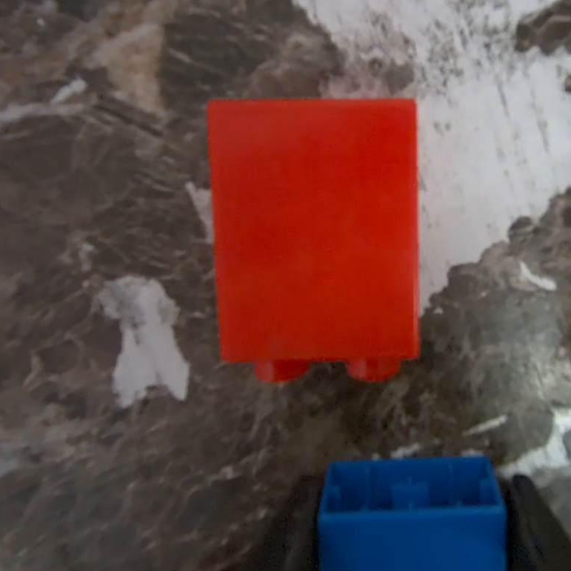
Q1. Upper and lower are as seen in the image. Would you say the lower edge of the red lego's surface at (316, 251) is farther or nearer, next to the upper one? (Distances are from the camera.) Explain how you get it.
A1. Normal (right, down, forward): (-0.22, 0.25, -0.94)
Result: farther

